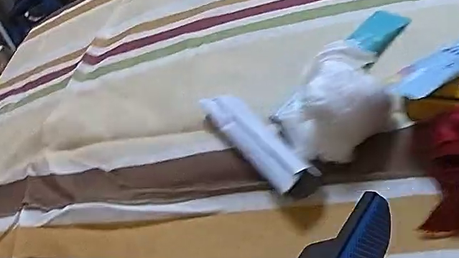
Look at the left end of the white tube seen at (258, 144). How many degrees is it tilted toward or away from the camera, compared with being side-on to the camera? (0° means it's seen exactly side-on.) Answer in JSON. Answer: {"direction": "away", "degrees": 50}
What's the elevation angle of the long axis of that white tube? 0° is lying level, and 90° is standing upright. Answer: 2 deg
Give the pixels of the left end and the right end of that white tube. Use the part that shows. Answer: (207, 92) and (312, 193)
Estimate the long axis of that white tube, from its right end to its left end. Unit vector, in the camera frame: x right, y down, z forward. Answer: x=-0.44, y=-0.42, z=0.79
